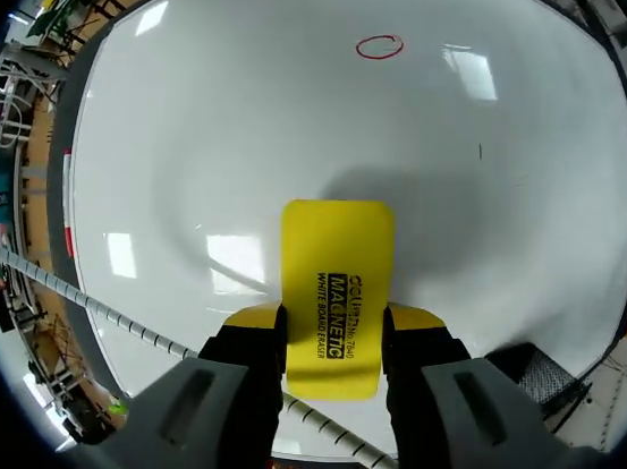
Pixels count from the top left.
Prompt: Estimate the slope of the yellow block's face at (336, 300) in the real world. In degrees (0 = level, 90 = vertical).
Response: 4 degrees

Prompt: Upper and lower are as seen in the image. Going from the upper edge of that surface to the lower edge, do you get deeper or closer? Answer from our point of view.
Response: Deeper

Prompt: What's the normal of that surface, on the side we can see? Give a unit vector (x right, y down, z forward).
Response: (-0.11, 0.08, -0.99)

